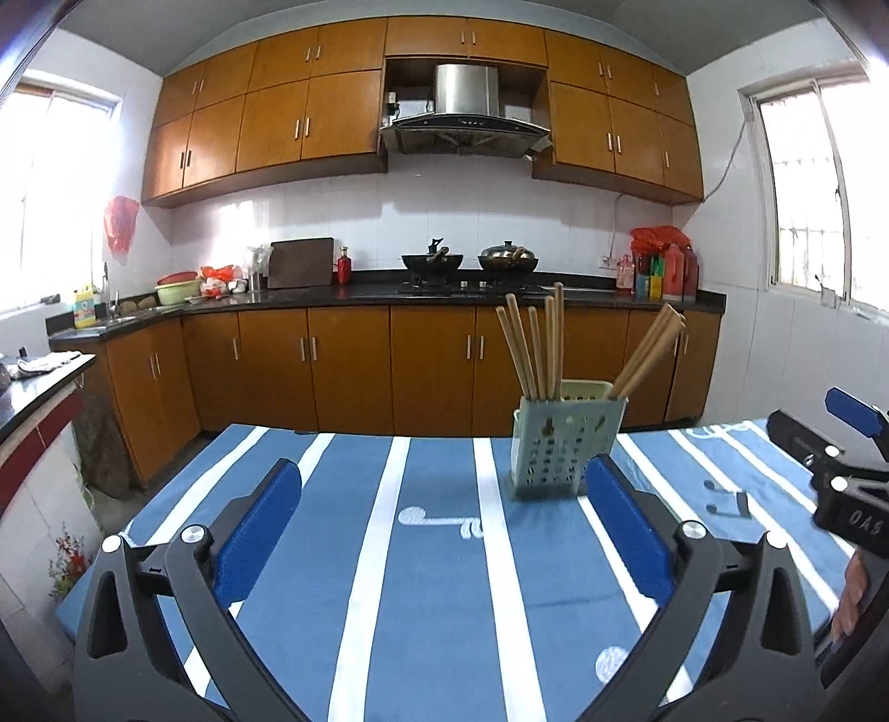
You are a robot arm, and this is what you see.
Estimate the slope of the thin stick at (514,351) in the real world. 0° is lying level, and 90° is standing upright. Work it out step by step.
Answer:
Ends: upper (500,305); lower (527,397)
Axis, lower to upper (right, down, forward): x=-0.35, y=-0.80, z=-0.49
Up: x=0.02, y=-0.96, z=-0.28
Result: 64 deg
